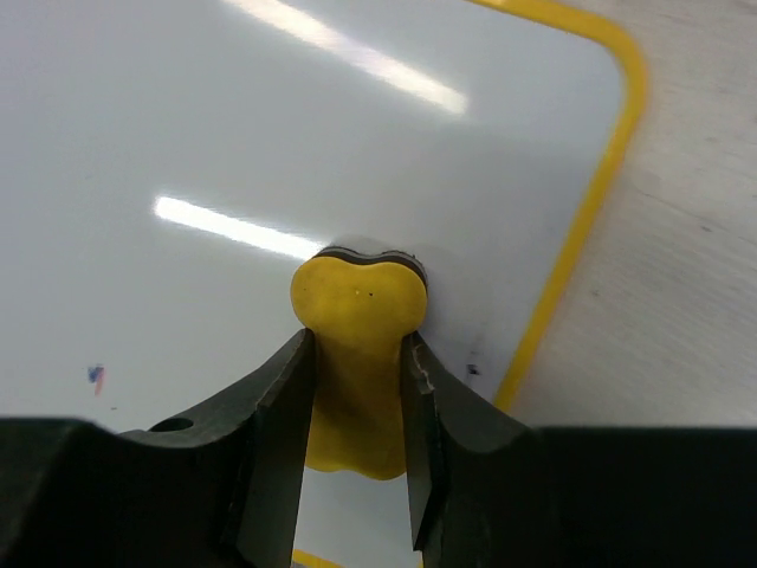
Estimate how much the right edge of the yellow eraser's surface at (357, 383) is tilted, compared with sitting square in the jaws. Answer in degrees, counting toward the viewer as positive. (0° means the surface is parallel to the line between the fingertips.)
5

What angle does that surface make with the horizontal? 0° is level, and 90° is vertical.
30°

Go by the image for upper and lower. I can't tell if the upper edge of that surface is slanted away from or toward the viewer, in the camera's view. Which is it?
Toward

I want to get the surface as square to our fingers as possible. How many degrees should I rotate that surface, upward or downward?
Turn it down by 34°

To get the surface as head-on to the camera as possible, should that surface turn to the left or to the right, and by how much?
Turn it right by 9°

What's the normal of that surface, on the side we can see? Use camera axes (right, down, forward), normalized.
[-0.09, 0.28, -0.96]

